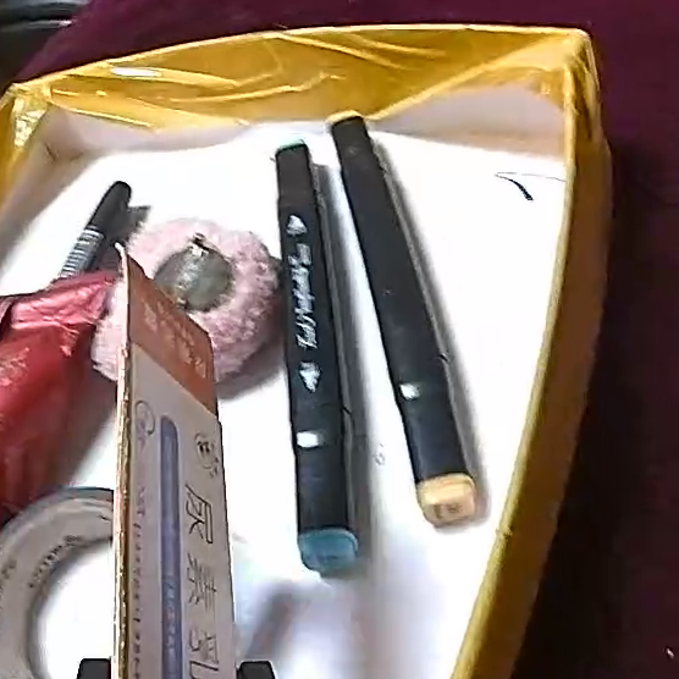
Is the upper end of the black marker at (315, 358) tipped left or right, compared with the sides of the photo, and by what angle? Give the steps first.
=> Ends: upper (294, 143); lower (326, 574)
Result: Left by 4°
